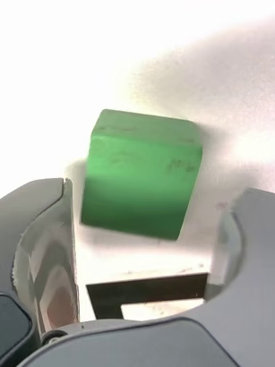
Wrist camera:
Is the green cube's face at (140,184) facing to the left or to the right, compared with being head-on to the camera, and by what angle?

2° left

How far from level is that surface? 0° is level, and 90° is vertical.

4°

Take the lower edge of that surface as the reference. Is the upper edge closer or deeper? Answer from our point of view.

closer

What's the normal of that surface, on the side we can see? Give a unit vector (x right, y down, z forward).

x=-0.05, y=0.34, z=-0.94

